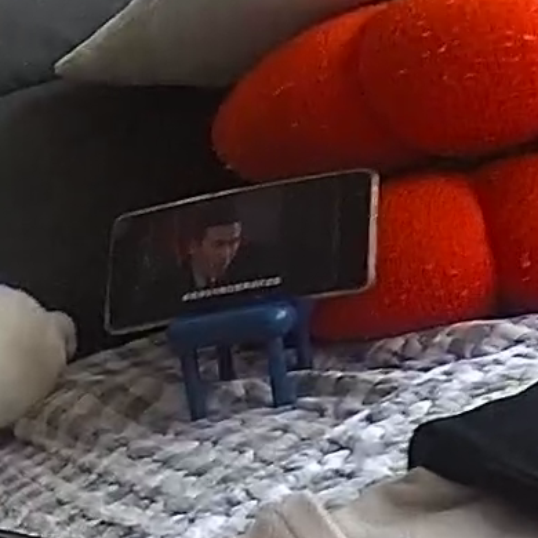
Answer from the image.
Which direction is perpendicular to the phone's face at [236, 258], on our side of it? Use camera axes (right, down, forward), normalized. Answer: (-0.35, -0.30, -0.89)
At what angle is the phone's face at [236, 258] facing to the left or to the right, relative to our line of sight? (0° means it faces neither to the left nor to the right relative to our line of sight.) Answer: 23 degrees left
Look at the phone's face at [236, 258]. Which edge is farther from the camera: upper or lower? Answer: Upper
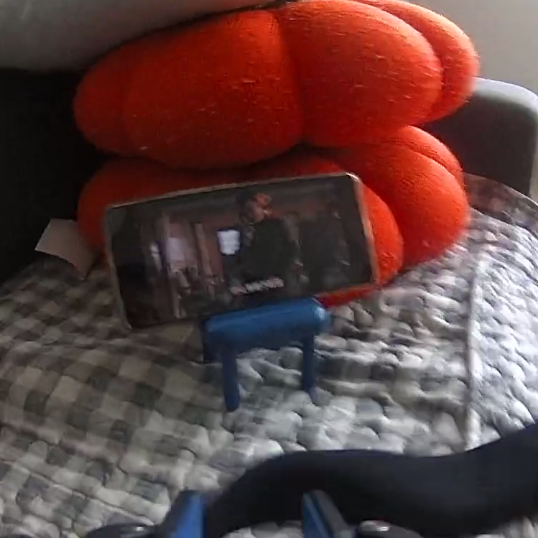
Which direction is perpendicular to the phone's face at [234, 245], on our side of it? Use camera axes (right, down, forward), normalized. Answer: (0.31, -0.07, -0.95)
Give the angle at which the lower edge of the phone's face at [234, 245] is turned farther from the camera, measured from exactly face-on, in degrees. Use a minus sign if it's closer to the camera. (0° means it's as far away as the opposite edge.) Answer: -7
